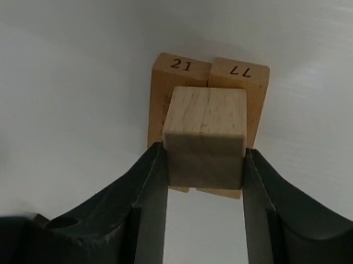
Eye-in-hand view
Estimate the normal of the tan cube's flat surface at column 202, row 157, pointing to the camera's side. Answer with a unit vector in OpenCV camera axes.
(-0.14, 0.60, -0.78)
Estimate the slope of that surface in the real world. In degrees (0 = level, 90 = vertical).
8 degrees
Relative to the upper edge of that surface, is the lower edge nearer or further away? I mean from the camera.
further away
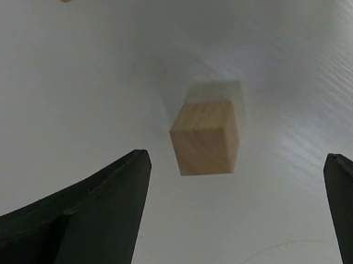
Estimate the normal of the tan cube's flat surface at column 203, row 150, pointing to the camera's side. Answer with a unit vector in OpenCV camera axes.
(-0.20, 0.47, -0.86)
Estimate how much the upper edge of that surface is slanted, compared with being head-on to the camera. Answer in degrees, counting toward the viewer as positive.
31
